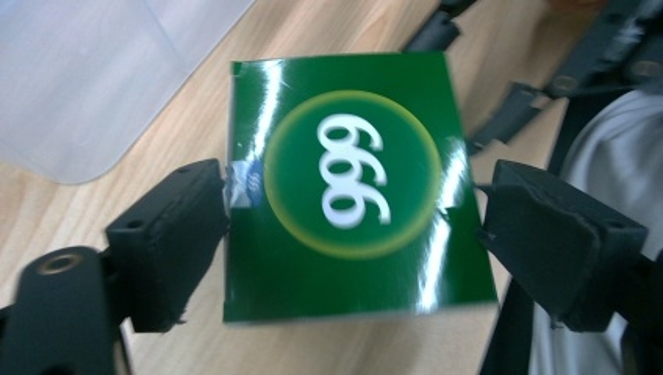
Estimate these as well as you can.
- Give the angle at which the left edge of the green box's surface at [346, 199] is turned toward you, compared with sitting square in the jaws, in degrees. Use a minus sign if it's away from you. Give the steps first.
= Normal (right, down, forward): (0.01, -0.26, -0.97)
Line between the fingertips: (1.00, 0.01, 0.00)
Result: 0
